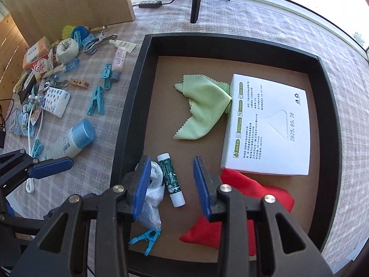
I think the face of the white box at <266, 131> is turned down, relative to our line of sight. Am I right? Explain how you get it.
Normal (right, down, forward): [-0.09, -0.18, -0.98]
Result: no

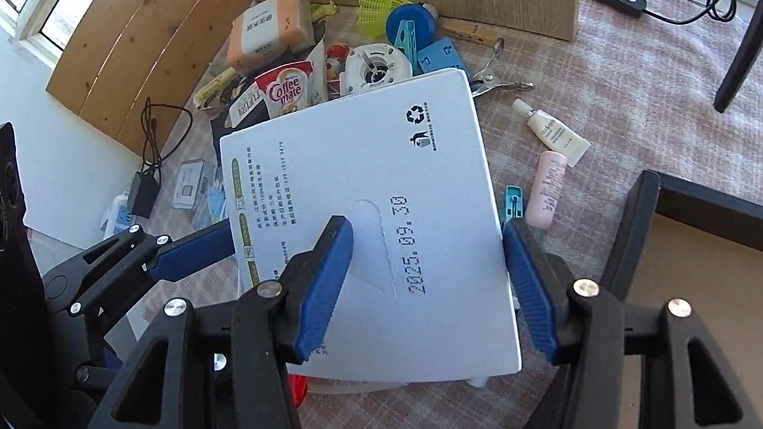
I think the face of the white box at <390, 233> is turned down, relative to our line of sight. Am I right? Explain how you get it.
Normal (right, down, forward): [-0.33, 0.09, -0.94]
Result: yes

